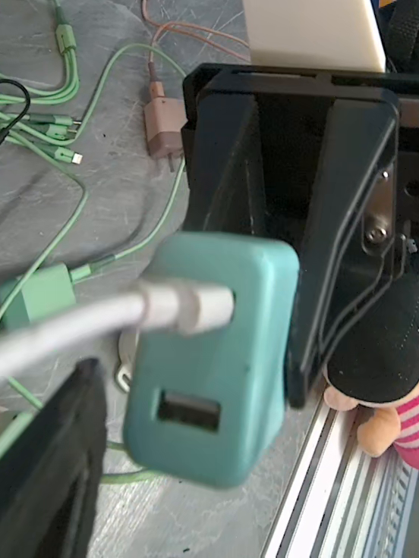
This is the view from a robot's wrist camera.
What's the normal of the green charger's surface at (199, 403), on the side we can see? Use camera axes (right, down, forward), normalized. (-0.20, 0.12, -0.97)
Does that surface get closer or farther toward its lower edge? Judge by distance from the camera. Farther
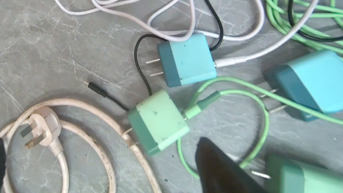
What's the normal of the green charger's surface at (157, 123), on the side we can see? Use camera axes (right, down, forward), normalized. (0.00, 0.00, -1.00)
